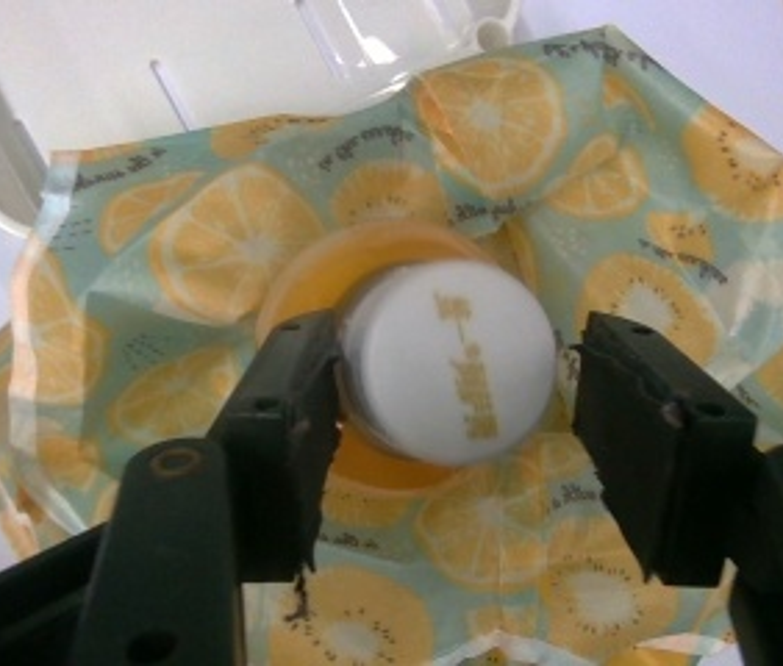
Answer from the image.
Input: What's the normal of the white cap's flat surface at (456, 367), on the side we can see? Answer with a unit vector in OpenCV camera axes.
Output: x=0.15, y=-0.08, z=-0.99
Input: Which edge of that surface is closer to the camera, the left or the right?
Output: left
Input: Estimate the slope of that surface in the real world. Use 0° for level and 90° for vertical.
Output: 4 degrees
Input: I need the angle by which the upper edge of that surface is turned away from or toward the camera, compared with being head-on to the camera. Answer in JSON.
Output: {"direction": "away", "degrees": 1}
